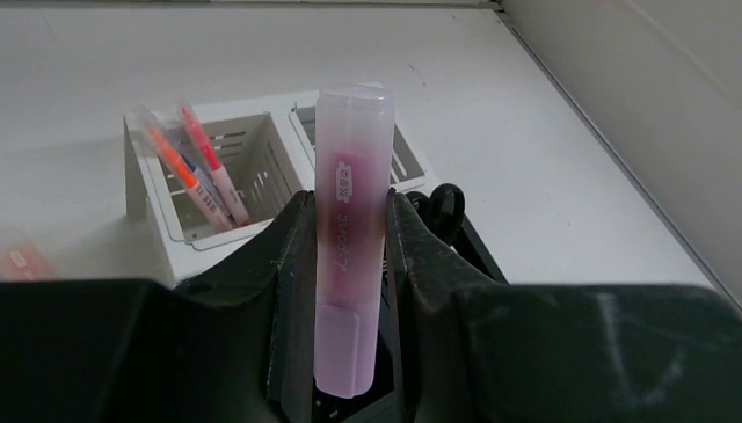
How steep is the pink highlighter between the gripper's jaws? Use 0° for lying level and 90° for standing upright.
53°
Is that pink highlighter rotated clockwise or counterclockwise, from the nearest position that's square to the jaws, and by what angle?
Clockwise by 4°
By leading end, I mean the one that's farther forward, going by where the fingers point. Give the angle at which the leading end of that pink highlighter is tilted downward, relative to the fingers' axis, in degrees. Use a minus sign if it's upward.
-58
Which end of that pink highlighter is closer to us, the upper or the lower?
The upper end
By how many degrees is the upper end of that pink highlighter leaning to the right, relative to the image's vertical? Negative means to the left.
3
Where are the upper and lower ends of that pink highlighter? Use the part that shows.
(356, 85) and (342, 398)
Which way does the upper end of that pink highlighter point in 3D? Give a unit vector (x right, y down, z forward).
(0.05, -0.89, -0.45)
